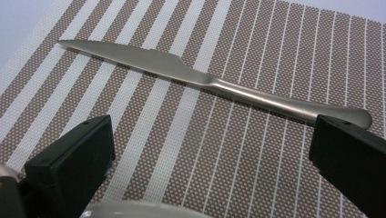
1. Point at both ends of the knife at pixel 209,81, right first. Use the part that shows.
368,131 and 59,34
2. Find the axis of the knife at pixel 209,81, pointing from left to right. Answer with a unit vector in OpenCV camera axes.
x=0.94, y=0.32, z=-0.14
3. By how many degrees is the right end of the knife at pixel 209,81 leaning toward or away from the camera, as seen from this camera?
10° toward.
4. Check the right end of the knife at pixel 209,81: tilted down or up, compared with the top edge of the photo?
Down.
